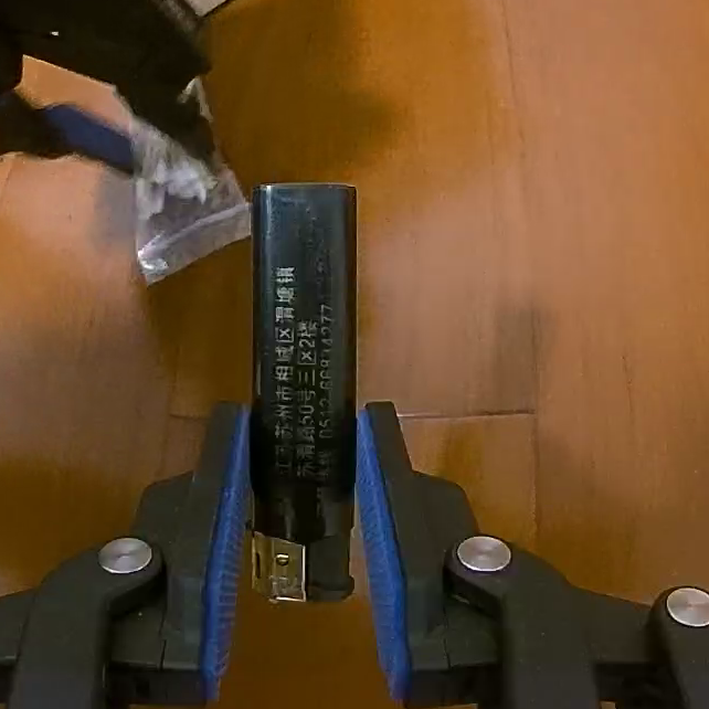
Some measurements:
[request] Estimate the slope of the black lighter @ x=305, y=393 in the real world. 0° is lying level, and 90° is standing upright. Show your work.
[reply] Ends: lower x=299, y=602; upper x=311, y=182
Axis, upper to lower (right, down, forward): [-0.03, 1.00, 0.07]
Up: [-0.27, -0.30, -0.91]
Result: 21 degrees.
